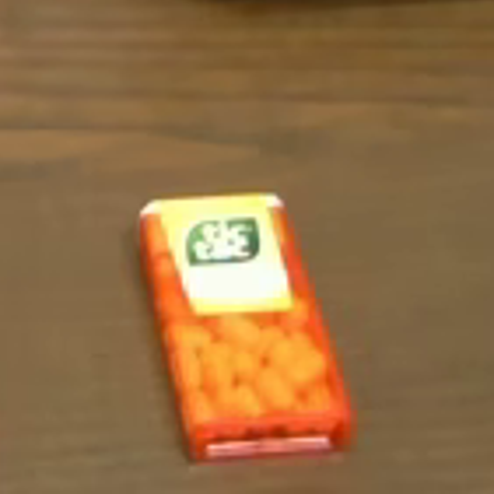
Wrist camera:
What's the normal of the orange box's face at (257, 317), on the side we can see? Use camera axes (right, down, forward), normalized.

(0.11, -0.60, -0.79)

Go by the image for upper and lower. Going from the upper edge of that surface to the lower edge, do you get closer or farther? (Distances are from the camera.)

closer

